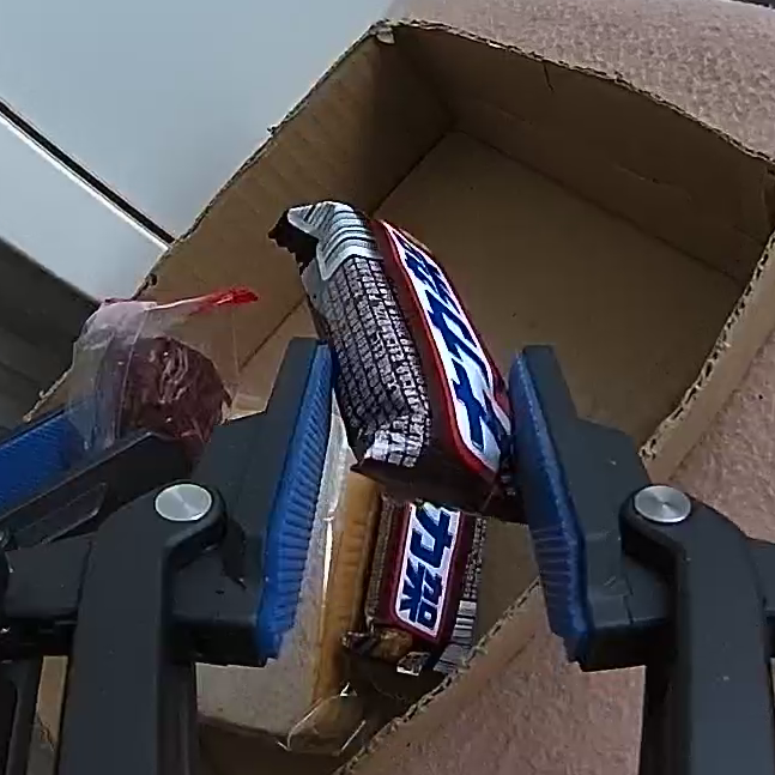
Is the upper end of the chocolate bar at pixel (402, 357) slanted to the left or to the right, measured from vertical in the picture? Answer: To the left
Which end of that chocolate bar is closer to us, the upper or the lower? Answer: The lower end
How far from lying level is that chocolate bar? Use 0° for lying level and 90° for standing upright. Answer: 4°
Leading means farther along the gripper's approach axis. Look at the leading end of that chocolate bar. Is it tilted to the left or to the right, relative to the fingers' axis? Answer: To the left
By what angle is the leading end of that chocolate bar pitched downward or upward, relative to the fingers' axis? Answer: Upward by 23°
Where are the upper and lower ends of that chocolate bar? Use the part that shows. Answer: (332, 191) and (475, 521)
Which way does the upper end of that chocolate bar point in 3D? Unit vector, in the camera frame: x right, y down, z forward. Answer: x=-0.31, y=-0.77, z=0.56
